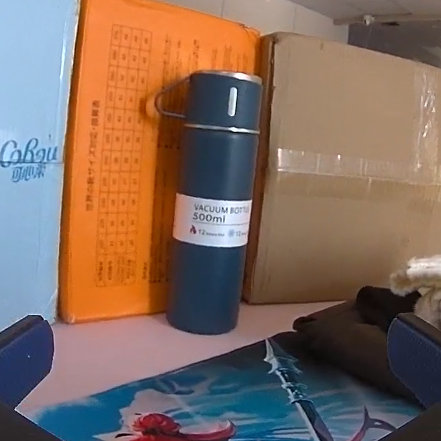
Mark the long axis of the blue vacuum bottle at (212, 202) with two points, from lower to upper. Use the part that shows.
(196, 333) and (229, 71)
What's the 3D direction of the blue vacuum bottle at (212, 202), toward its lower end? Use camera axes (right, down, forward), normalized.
[-0.12, 0.98, 0.16]
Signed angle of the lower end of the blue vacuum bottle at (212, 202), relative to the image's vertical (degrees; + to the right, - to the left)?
-7
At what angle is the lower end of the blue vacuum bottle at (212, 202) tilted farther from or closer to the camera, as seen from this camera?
8° farther from the camera
